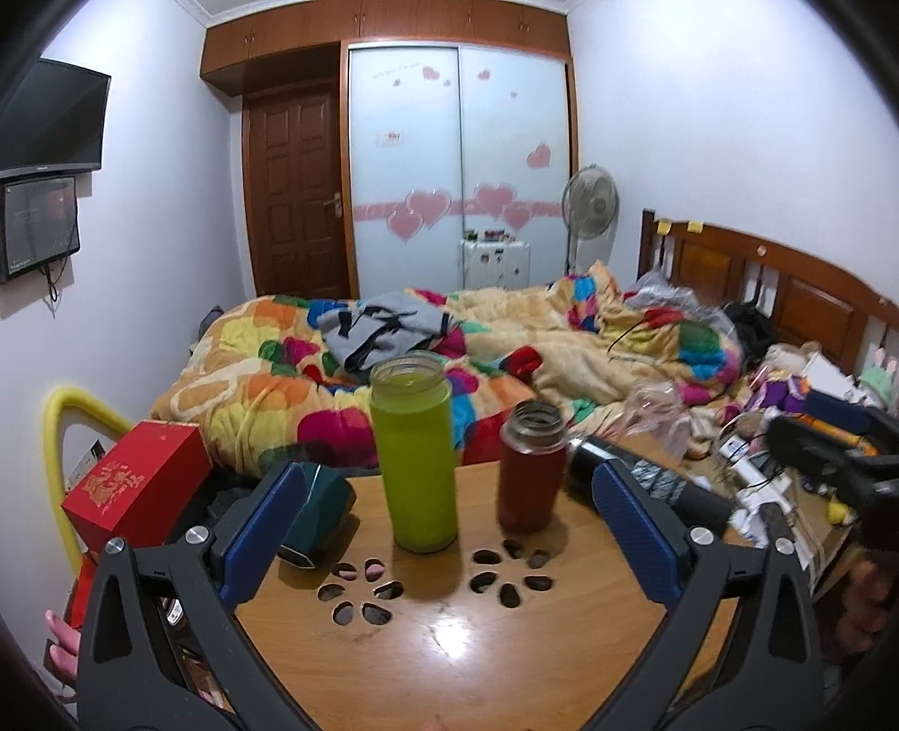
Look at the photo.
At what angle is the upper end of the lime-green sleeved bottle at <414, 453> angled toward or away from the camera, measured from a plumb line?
Away by 3°.
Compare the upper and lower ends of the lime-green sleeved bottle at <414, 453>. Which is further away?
Lower.
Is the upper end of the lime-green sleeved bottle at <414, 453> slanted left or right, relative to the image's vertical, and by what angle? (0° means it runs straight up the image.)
Left by 6°.
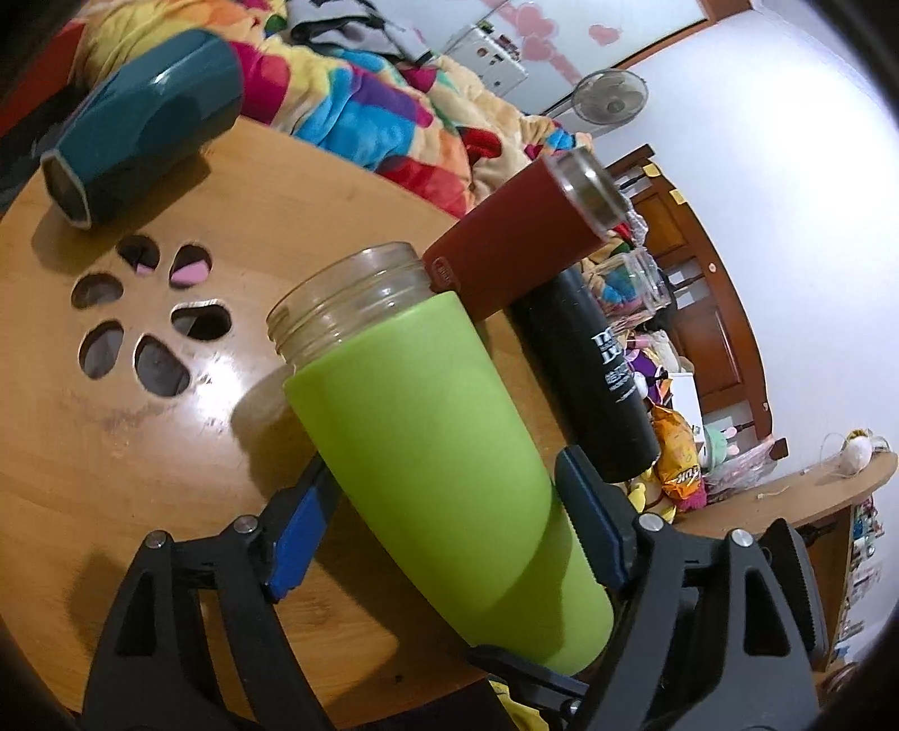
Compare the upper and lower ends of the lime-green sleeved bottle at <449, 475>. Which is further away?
Lower.
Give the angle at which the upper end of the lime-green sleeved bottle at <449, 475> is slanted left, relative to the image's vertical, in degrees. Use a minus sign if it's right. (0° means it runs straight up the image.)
32
